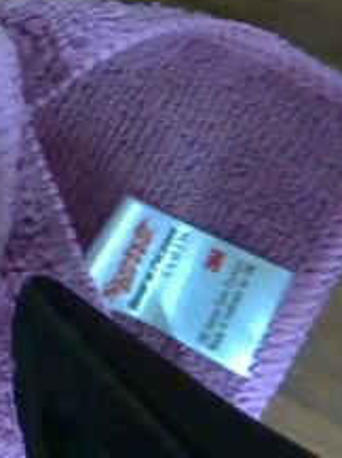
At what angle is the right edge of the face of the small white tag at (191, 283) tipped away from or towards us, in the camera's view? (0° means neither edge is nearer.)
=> 20° away
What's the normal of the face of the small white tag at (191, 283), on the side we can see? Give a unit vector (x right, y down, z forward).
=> (0.32, 0.09, -0.94)
